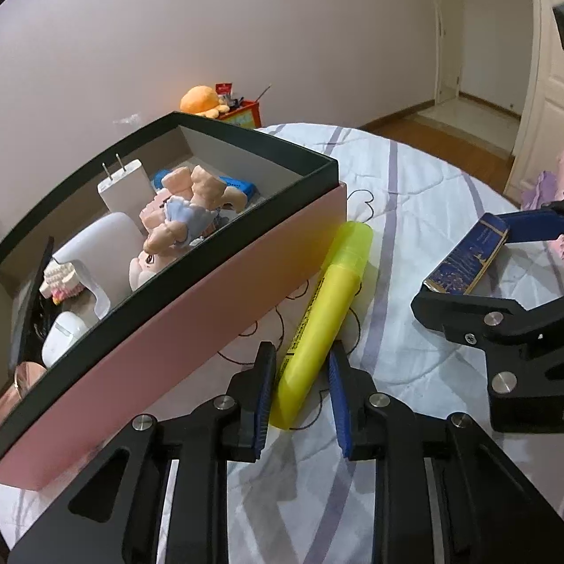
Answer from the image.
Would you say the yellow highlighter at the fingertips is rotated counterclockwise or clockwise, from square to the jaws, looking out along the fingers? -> clockwise
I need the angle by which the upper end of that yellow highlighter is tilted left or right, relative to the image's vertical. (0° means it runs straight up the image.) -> right by 23 degrees
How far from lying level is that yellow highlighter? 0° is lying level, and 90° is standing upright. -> 9 degrees
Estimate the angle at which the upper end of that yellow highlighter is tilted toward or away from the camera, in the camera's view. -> away from the camera by 16 degrees
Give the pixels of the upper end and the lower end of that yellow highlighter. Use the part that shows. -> (360, 222) and (274, 426)
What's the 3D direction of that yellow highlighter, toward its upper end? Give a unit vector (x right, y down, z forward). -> [0.42, -0.85, 0.32]
